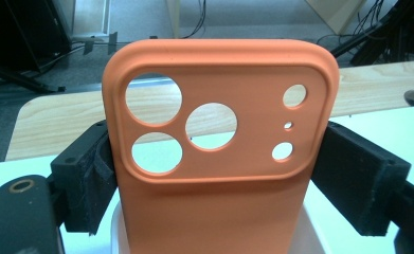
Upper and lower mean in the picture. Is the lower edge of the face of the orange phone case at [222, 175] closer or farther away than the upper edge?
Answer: Farther away.
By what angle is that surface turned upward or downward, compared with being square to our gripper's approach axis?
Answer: Down by 7°.
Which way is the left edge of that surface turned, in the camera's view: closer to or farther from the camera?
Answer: Closer.
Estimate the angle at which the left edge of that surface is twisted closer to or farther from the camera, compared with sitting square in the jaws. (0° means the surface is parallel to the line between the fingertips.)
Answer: Closer by 4°.
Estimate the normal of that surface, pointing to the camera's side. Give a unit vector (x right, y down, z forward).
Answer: [0.13, 0.41, -0.90]
